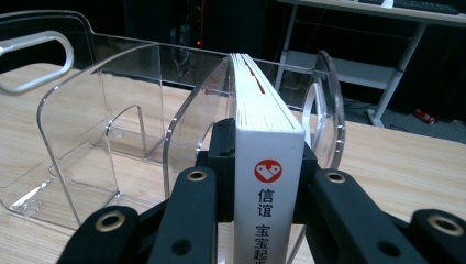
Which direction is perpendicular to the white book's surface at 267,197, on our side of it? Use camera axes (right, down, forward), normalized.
x=0.03, y=0.37, z=-0.93
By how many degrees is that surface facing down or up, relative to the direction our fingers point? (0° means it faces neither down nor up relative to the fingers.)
Down by 3°
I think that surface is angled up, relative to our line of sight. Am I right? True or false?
False
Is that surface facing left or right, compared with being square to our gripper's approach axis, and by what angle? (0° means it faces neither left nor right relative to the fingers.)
Right by 1°
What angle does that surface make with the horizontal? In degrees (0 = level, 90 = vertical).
77°
